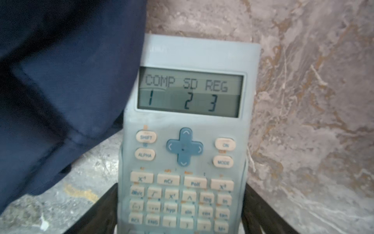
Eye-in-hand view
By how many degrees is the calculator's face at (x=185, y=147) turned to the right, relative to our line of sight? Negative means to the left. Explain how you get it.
Normal (right, down, forward): (0.06, 0.08, -0.99)
Result: 2
